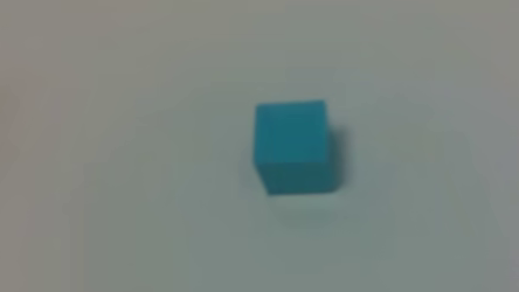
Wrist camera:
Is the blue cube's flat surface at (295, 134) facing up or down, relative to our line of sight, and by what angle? 32 deg up
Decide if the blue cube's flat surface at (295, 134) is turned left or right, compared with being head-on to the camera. left
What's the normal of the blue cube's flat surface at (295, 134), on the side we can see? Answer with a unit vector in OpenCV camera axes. (-0.18, -0.52, -0.84)
